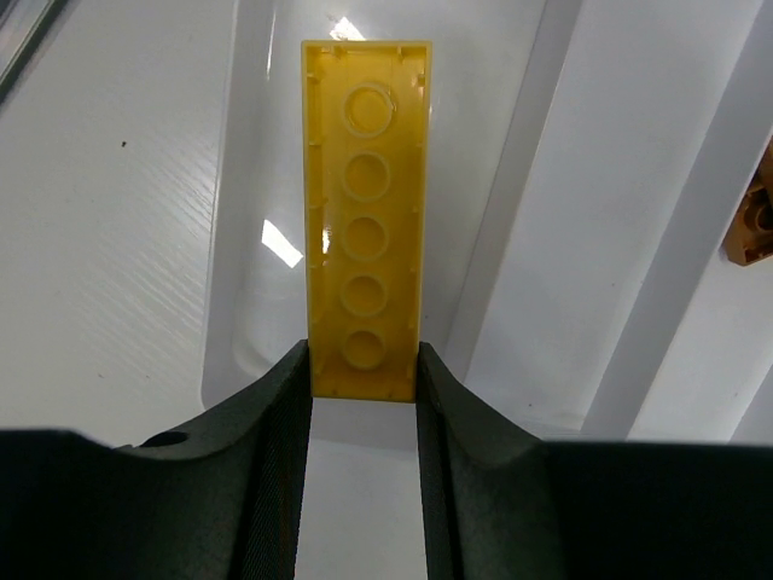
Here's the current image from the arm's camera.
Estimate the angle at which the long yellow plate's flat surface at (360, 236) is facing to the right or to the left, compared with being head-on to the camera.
6 degrees left
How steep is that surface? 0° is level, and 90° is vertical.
4 degrees
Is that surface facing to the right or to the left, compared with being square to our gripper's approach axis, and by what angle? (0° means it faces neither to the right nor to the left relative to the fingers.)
3 degrees left
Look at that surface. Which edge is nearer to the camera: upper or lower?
upper
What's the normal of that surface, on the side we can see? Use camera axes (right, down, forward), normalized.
x=-0.06, y=0.31, z=-0.95
